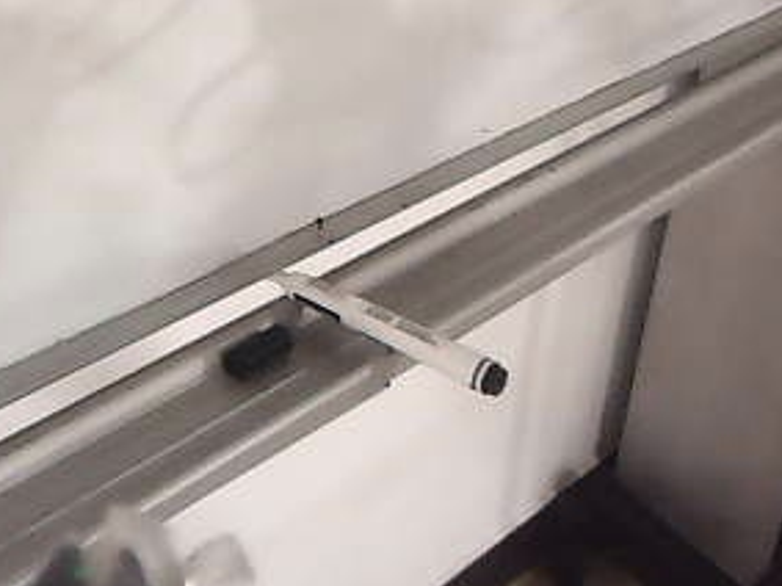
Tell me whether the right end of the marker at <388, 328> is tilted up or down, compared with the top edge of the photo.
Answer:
Down
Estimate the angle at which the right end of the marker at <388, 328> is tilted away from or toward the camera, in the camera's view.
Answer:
29 degrees toward
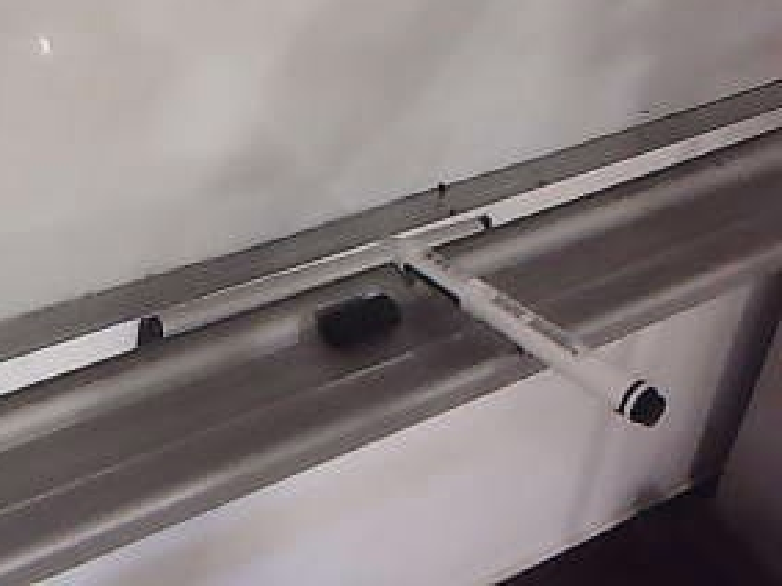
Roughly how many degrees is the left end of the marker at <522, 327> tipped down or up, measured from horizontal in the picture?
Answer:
32 degrees up
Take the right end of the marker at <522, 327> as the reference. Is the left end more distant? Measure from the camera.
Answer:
Yes
